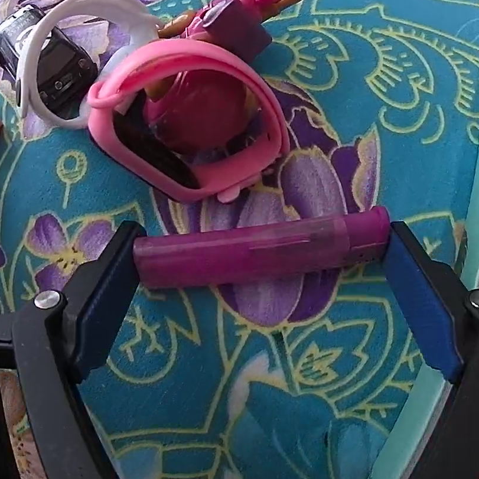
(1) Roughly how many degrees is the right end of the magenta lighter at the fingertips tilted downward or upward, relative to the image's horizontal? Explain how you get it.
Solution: Ends: right <391, 229>; left <135, 266>
Result: Upward by 8 deg
